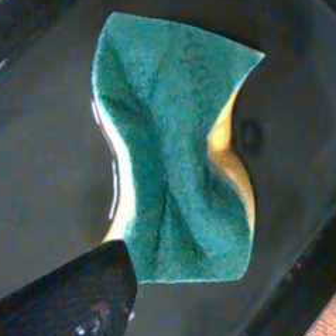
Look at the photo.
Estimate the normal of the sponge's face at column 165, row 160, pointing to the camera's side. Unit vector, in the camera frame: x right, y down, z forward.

[-0.07, 0.18, -0.98]

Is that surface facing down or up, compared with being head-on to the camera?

down

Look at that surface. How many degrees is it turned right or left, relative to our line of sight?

4° left

